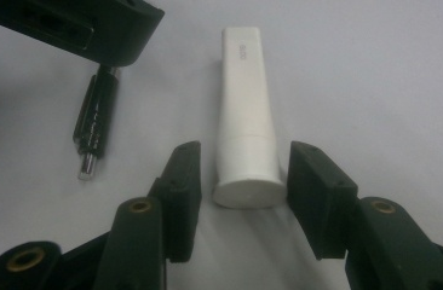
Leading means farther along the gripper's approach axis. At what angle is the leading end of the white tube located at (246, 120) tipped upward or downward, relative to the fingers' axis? Upward by 39 deg
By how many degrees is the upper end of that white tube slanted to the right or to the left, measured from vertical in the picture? To the left by 3 deg
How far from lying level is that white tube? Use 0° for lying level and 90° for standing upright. 2 deg
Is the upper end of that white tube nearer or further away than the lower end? Further away
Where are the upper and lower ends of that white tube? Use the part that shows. (241, 27) and (251, 208)
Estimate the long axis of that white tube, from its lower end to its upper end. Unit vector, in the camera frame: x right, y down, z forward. x=0.01, y=-0.84, z=0.55
